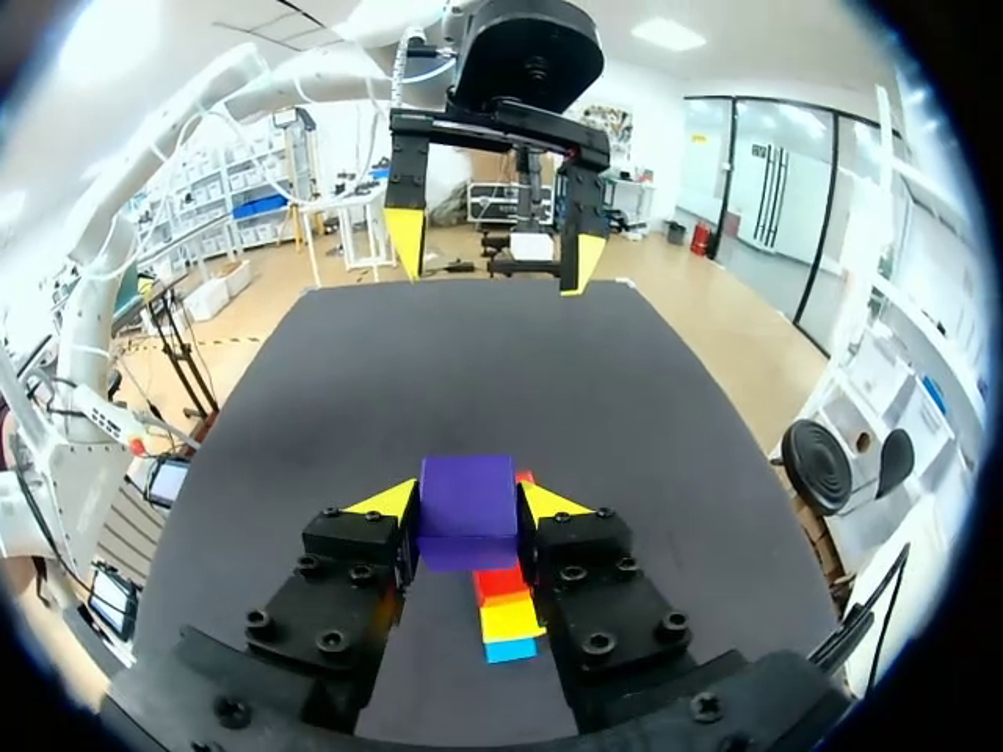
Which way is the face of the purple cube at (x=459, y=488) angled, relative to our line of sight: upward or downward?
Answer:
up
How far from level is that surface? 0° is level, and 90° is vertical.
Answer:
6°
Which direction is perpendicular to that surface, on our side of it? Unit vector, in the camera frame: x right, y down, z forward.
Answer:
x=0.01, y=-0.83, z=-0.56
